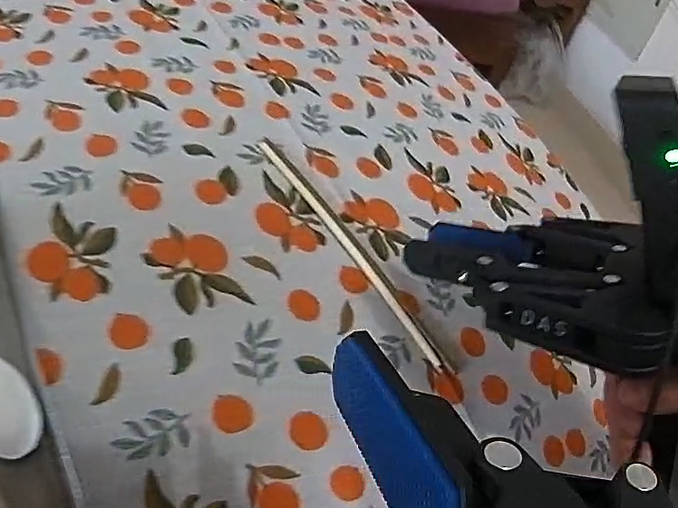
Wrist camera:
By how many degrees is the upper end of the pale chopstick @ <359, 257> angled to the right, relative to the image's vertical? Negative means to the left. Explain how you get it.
Ends: upper <263, 139>; lower <448, 378>
Result: -38
